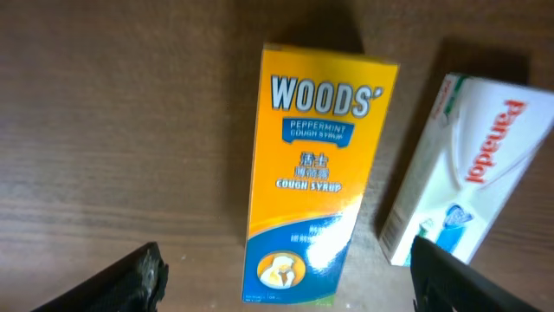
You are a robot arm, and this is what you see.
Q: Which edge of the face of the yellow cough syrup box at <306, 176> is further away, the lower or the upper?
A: the lower edge
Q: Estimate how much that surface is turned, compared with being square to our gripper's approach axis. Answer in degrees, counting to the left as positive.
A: -1
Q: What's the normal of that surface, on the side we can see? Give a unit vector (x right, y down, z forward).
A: x=0.02, y=0.39, z=-0.92
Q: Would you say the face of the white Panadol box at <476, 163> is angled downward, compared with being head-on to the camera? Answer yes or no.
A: yes
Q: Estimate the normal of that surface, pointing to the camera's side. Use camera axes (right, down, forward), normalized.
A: x=0.01, y=0.41, z=-0.91
